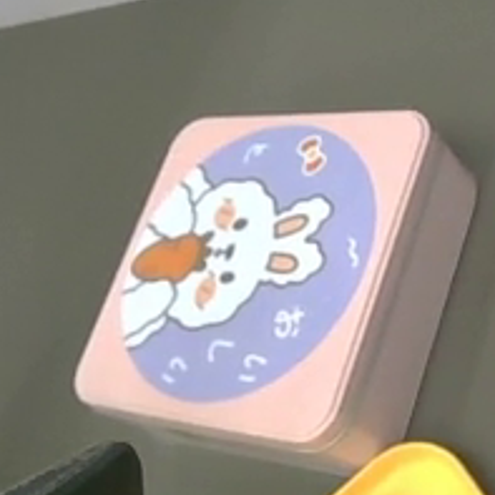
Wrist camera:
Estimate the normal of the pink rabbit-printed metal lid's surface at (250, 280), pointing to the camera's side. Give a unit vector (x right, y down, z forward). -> [-0.59, -0.47, -0.66]
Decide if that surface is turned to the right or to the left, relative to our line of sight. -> To the left
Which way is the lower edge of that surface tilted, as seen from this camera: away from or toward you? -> Toward me
